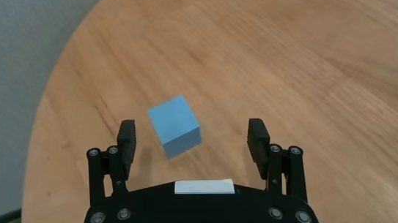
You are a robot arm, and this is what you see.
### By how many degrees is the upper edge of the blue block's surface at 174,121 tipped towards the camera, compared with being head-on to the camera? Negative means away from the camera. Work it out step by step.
Normal (right, down, forward): x=-0.03, y=-0.45, z=-0.89
Result: -25

